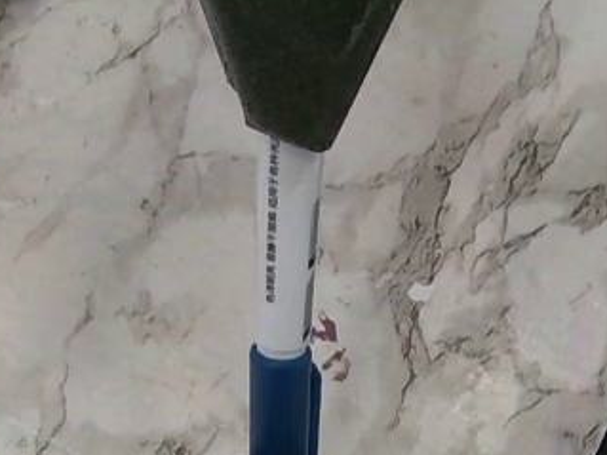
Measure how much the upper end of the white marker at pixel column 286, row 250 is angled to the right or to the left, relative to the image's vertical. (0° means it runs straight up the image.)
2 degrees right.

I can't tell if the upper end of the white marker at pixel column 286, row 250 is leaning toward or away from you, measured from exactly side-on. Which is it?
Toward.

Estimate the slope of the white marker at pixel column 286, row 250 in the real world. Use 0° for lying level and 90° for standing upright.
49 degrees.

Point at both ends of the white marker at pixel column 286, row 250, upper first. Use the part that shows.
column 289, row 137 and column 282, row 358

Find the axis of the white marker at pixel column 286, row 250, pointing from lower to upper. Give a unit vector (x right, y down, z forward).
(0.05, -0.89, -0.46)

